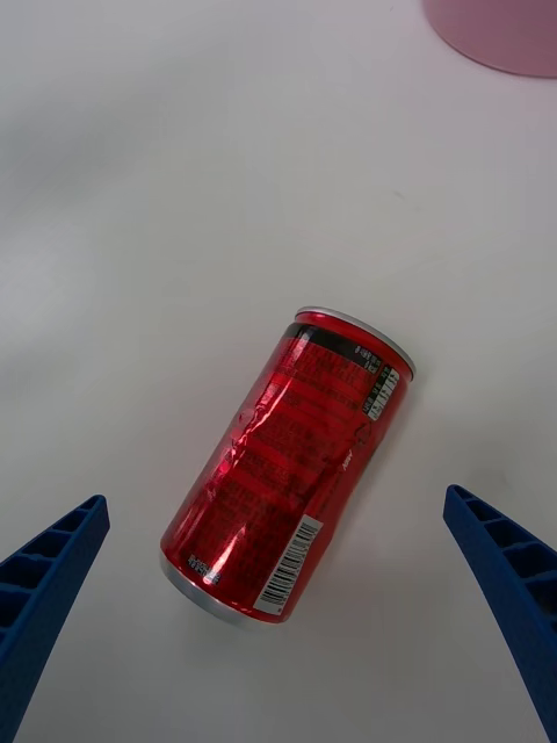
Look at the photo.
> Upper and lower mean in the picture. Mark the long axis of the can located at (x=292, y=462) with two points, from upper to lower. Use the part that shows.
(x=366, y=324) and (x=211, y=613)
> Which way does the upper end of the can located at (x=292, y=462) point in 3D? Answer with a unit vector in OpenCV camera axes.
x=0.48, y=-0.86, z=0.18
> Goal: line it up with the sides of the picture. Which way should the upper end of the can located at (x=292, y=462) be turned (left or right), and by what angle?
Turn it 28° left.
